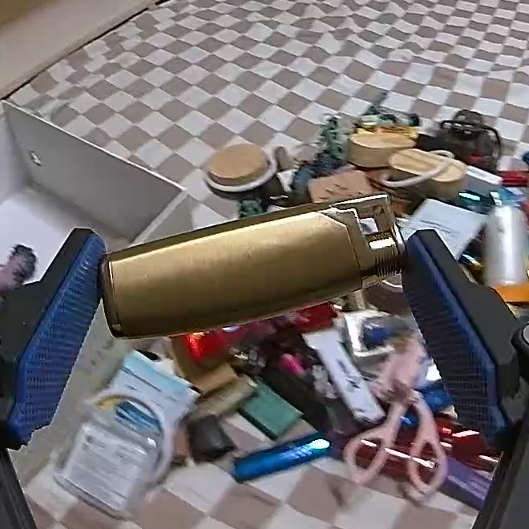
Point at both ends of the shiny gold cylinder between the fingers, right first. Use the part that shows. x=398, y=226 and x=103, y=303
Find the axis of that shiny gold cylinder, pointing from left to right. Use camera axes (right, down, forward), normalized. [0.96, -0.26, 0.10]
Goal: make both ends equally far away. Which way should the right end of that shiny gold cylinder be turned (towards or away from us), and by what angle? Turn it 4° towards us
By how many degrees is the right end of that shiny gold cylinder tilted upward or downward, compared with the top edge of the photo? 15° up
